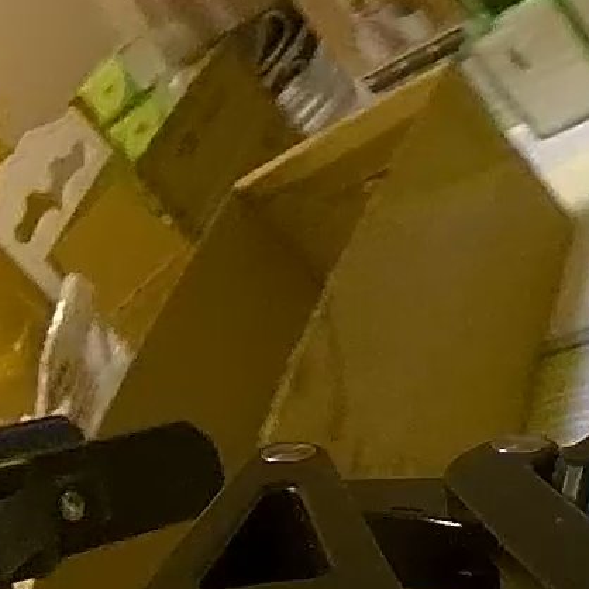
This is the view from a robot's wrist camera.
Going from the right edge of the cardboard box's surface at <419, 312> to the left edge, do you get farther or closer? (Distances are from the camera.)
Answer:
Closer
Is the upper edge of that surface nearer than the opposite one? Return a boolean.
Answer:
False
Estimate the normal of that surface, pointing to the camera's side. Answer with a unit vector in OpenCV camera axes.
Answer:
x=0.63, y=-0.28, z=-0.72
